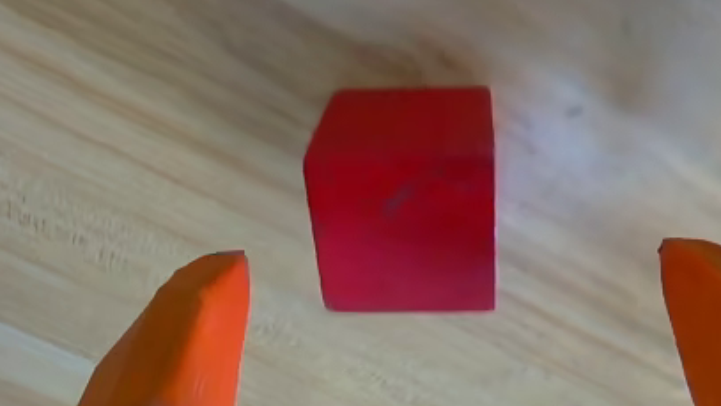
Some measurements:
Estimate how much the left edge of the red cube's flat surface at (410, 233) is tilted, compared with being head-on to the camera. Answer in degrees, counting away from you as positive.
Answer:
6
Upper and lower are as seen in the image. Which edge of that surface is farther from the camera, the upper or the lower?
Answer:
lower
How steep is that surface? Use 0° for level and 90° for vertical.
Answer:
2 deg
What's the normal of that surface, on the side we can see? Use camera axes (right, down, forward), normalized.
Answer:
x=-0.14, y=0.50, z=-0.86
